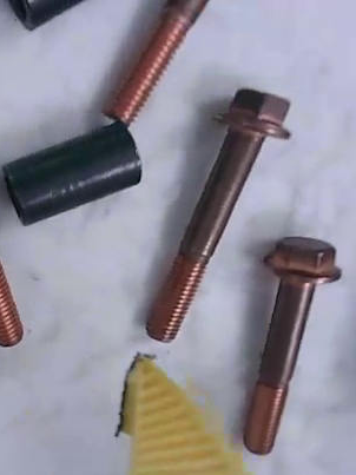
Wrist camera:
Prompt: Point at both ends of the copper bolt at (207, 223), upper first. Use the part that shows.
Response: (264, 93) and (157, 340)

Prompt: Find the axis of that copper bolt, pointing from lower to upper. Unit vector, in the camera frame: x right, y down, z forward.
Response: (0.35, -0.93, -0.13)

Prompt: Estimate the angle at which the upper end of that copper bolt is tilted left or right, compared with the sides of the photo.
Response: Right by 24°

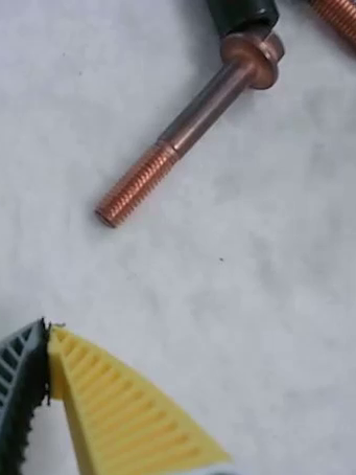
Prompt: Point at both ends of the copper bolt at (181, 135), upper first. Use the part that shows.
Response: (273, 32) and (103, 221)

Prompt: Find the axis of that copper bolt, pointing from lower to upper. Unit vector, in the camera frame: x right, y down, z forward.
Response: (0.64, -0.74, 0.23)

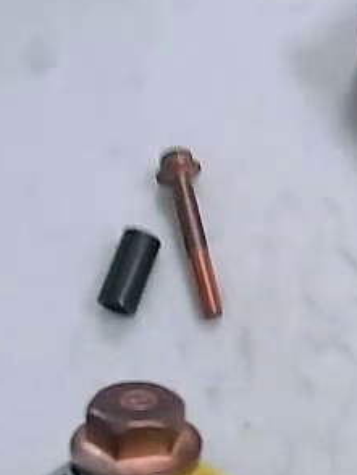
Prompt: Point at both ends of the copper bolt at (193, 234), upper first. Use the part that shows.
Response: (171, 149) and (214, 317)

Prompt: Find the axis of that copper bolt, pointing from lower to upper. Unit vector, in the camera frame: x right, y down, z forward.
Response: (-0.22, -0.87, 0.44)

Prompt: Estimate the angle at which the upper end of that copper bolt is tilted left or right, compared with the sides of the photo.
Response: Left by 14°

